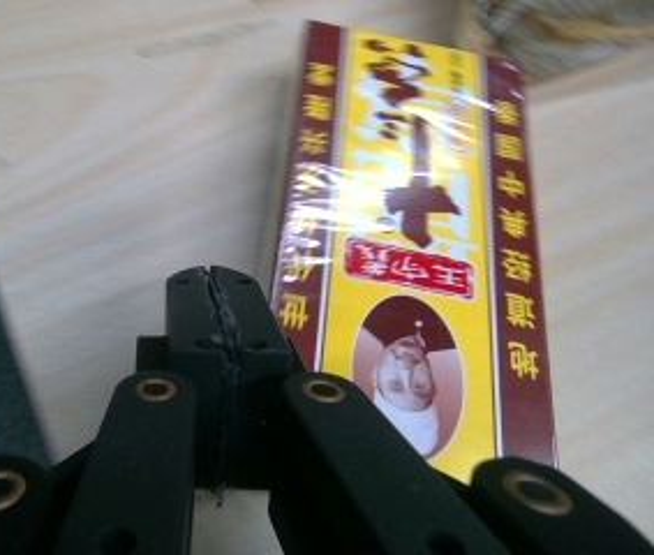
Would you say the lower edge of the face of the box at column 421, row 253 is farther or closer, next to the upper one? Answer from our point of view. Closer.
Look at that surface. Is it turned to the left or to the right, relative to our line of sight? Right.
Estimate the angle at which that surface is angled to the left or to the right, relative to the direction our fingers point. 1° right.
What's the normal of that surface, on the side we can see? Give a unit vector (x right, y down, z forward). [0.31, -0.34, -0.89]
